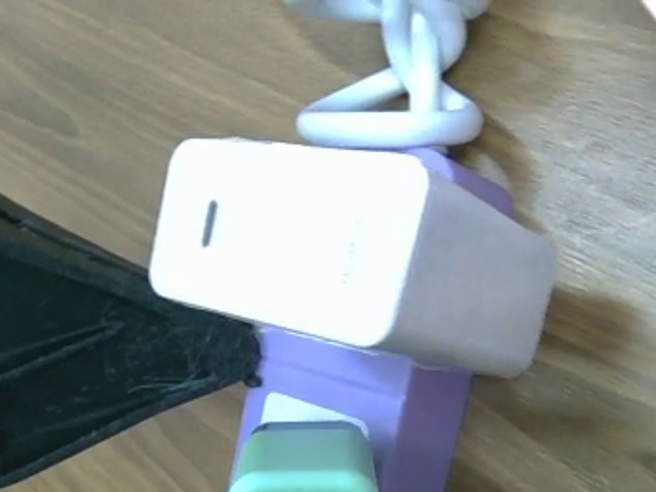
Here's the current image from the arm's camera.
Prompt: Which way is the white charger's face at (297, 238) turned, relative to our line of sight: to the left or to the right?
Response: left

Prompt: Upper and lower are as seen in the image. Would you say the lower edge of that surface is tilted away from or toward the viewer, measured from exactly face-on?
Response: toward

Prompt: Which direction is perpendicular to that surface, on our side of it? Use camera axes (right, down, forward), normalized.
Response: x=-0.60, y=-0.21, z=-0.77

